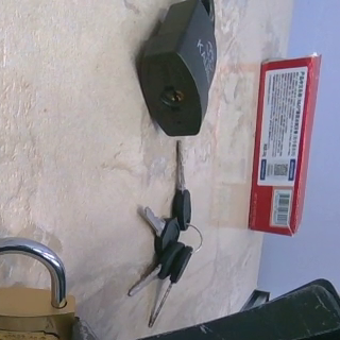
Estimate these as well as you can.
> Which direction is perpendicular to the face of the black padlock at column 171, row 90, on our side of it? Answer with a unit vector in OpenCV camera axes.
(-0.25, 0.74, -0.62)
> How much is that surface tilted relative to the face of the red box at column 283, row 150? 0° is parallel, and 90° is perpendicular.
32 degrees
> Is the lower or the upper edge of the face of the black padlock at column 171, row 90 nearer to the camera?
upper
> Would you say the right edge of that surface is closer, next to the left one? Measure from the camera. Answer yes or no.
yes
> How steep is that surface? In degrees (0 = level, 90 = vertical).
87 degrees
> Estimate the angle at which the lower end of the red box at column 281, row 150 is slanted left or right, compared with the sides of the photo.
5 degrees left
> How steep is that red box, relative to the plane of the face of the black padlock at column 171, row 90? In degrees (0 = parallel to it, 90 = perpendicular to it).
32 degrees
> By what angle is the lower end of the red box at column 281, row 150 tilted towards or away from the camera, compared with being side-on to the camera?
14 degrees away
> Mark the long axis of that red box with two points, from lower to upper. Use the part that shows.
column 275, row 234 and column 288, row 58
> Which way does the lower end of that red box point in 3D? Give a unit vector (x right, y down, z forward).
(0.06, 0.96, 0.26)
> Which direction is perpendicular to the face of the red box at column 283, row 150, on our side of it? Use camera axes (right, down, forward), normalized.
(-0.29, 0.27, -0.92)
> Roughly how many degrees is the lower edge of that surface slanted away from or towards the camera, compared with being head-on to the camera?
14 degrees away
